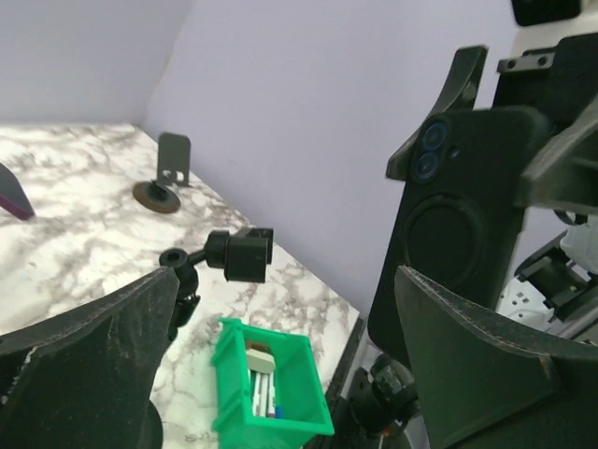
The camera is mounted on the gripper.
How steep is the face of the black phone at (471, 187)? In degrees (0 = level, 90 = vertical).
83°
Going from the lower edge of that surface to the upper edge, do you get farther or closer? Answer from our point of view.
farther
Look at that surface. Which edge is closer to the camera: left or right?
the right edge
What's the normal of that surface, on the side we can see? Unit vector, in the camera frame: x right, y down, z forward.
(-0.83, -0.15, -0.54)
